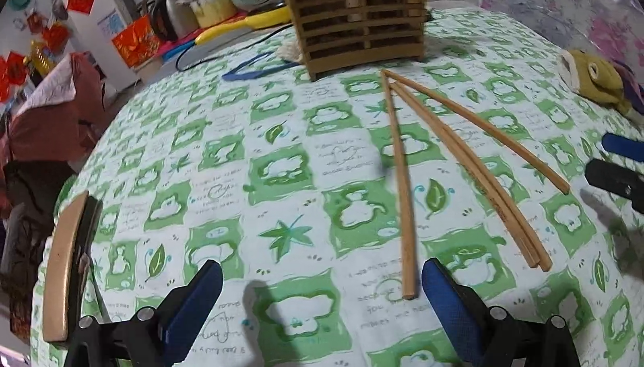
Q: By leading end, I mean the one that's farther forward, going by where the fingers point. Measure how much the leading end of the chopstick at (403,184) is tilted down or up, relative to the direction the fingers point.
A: up by 39 degrees
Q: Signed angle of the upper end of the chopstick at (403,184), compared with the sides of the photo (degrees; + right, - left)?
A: -7
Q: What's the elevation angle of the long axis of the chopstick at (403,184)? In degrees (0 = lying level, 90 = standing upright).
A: 0 degrees
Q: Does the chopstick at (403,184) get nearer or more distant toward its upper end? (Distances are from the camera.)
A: more distant
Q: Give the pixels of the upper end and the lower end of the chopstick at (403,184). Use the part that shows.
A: (383,71) and (411,299)
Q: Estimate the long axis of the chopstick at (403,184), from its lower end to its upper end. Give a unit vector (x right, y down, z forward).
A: [0.10, -0.78, 0.61]
